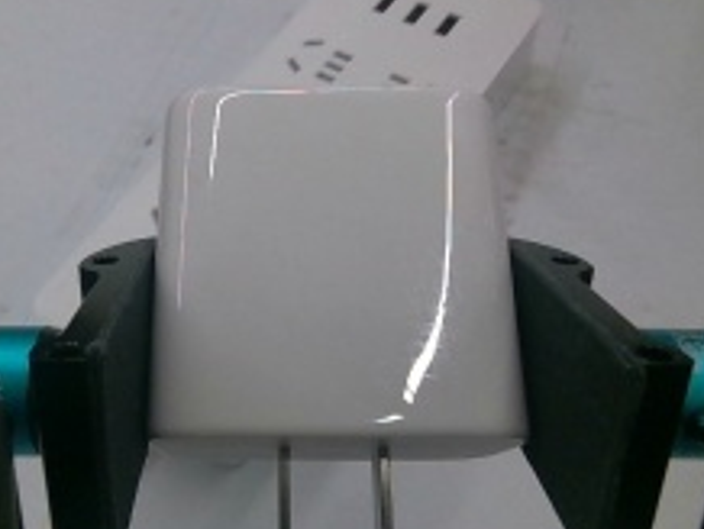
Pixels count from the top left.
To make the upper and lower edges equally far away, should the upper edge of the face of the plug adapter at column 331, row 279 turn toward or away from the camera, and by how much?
turn it toward the camera by 16 degrees
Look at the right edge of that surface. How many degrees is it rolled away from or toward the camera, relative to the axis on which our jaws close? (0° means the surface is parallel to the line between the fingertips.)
toward the camera by 3 degrees
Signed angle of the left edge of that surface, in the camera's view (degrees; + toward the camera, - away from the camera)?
2
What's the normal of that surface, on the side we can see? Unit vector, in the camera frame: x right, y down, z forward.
x=0.07, y=-0.30, z=-0.95
